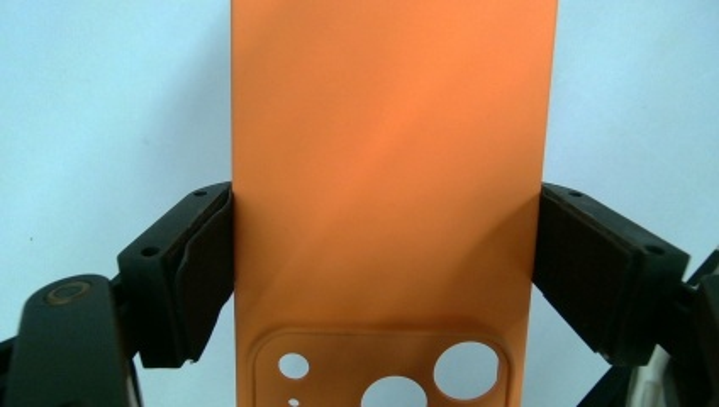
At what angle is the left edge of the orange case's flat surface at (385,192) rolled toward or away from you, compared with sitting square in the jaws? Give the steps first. Normal (right, down, forward): (0.02, 0.13, -0.99)
Line between the fingertips: (1.00, 0.00, 0.00)
Result: Toward me by 1 degree.
